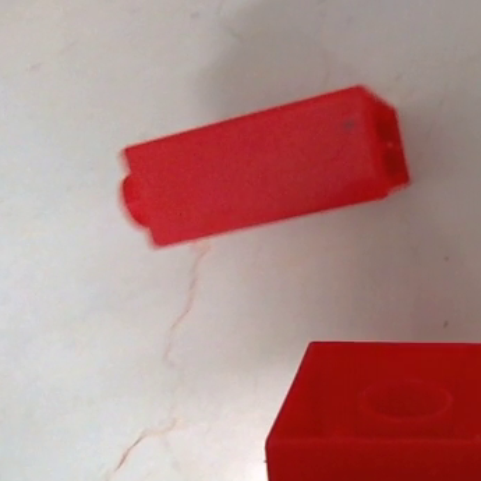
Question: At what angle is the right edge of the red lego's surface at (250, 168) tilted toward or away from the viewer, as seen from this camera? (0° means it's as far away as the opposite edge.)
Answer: Toward the viewer by 21 deg

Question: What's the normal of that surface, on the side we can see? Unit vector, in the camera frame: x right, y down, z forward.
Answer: x=-0.38, y=0.17, z=-0.91

